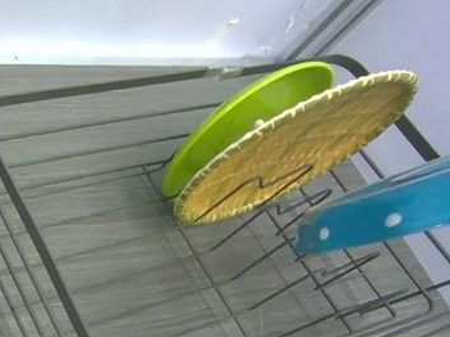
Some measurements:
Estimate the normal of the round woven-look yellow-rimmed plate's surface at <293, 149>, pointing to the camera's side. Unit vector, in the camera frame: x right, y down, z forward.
x=0.50, y=0.79, z=-0.35
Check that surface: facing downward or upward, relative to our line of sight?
down
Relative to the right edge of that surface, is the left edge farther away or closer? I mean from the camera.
closer
